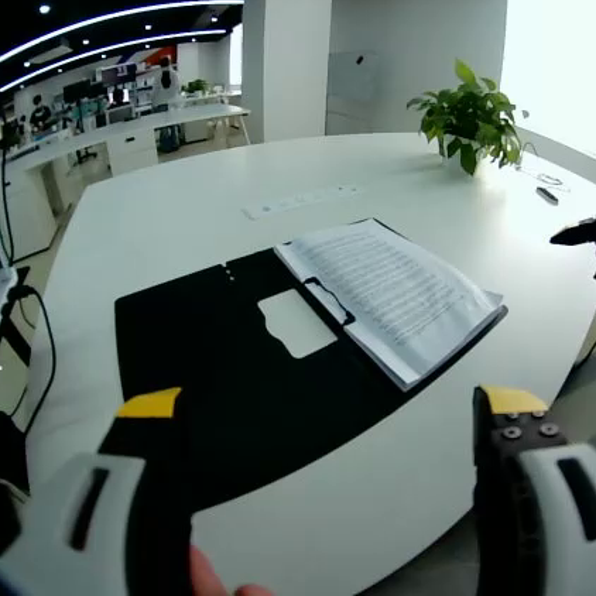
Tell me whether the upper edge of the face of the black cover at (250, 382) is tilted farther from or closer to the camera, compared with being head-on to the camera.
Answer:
Farther from the camera.
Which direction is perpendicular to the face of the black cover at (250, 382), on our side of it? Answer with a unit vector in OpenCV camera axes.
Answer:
x=-0.03, y=-0.73, z=-0.68
